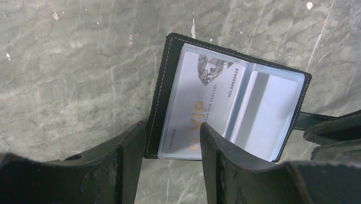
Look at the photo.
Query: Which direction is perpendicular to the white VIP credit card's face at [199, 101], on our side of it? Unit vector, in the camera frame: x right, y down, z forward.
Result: (0.26, 0.28, -0.92)
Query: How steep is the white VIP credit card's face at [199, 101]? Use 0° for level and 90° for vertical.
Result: 2 degrees
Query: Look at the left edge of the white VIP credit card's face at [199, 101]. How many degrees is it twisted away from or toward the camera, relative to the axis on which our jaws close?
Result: 15 degrees toward
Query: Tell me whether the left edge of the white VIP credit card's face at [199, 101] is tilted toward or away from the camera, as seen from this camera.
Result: Toward
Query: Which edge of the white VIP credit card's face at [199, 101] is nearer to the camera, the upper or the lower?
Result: Upper
